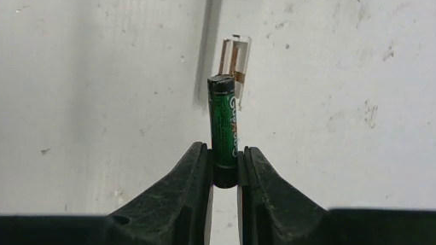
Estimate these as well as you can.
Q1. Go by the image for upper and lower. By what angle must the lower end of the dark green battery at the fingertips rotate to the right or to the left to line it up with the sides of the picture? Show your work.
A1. Ends: lower (227, 188); upper (220, 75)
Result: Turn it left by 3 degrees.

